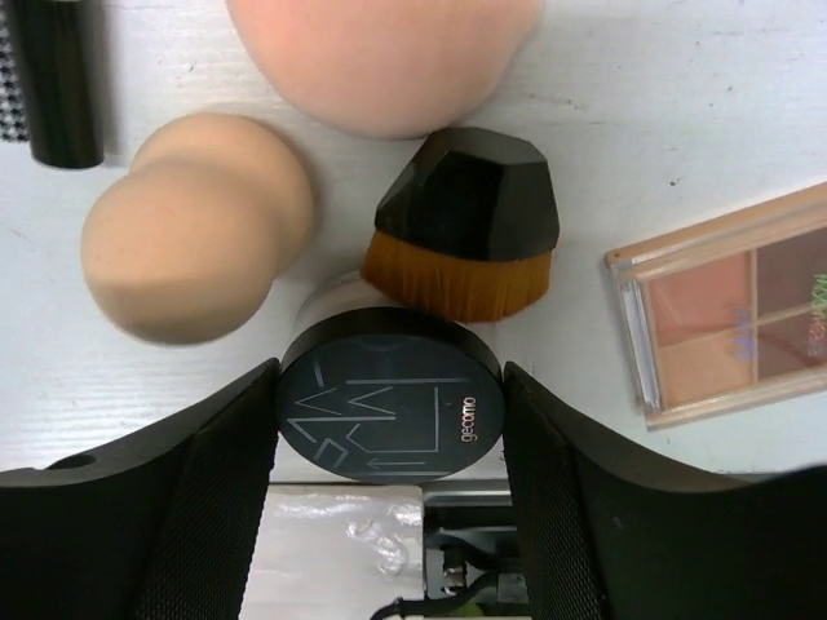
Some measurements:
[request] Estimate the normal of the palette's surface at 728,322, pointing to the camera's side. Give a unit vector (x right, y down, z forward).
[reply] [0.00, 0.57, -0.82]
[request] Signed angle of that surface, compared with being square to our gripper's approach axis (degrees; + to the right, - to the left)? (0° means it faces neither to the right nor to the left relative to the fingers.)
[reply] 0
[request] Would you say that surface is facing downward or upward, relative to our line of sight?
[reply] downward
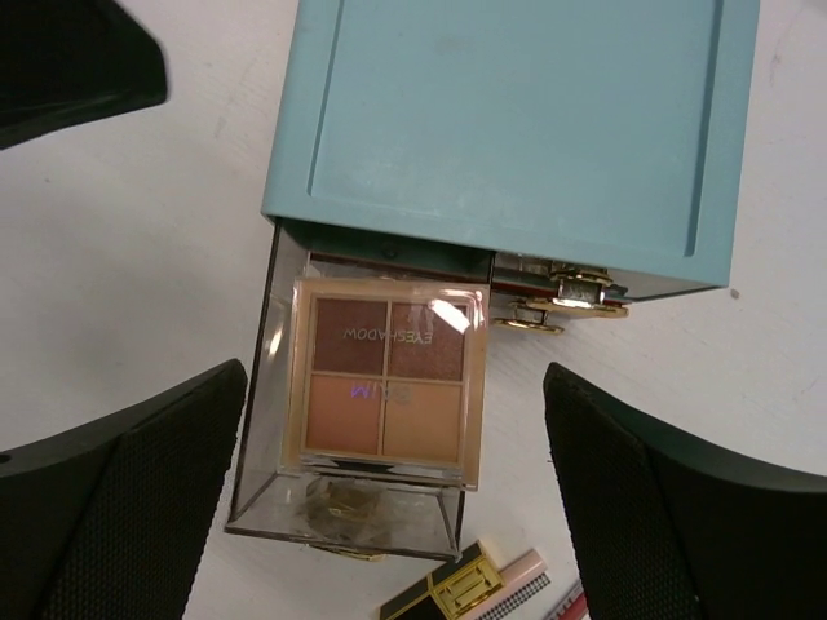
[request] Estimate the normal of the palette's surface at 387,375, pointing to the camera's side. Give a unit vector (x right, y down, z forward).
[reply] [-0.12, -0.05, -0.99]
